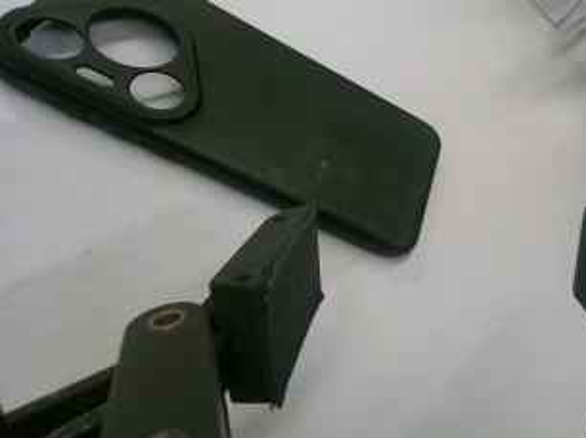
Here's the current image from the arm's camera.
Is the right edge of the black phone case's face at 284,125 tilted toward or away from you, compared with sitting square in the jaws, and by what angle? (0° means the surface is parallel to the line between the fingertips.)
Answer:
away by 26 degrees
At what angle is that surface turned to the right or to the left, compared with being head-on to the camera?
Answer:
right by 16 degrees
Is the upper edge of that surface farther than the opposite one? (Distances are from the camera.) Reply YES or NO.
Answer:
YES
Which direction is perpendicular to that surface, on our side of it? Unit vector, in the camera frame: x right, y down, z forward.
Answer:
(0.22, -0.42, -0.88)
